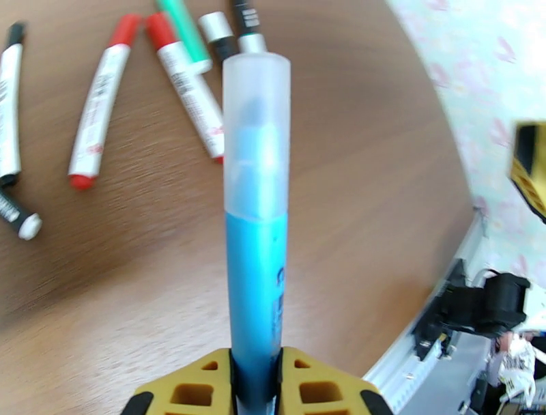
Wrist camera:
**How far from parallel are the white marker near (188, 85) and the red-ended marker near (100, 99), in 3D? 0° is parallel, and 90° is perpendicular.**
35°

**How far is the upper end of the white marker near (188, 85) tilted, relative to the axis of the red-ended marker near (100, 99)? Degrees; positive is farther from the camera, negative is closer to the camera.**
-11

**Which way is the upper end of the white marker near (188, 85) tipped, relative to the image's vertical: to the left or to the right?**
to the left

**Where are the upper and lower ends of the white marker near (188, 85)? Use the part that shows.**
(151, 15) and (227, 158)

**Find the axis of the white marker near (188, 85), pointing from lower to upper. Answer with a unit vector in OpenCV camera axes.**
x=-0.46, y=-0.88, z=-0.15

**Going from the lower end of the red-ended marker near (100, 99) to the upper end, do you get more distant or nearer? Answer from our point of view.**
more distant

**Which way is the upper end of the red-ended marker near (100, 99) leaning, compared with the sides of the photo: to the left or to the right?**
to the right

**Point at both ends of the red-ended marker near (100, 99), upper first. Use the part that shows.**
(132, 13) and (80, 189)

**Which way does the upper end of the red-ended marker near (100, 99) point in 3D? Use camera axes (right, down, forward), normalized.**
x=0.04, y=-0.99, z=0.16

